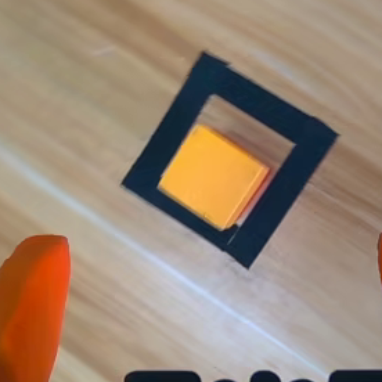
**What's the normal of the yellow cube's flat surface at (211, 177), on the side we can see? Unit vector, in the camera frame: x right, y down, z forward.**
(-0.21, -0.01, -0.98)

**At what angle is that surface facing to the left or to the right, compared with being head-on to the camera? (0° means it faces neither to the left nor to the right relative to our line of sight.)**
to the left by 10°

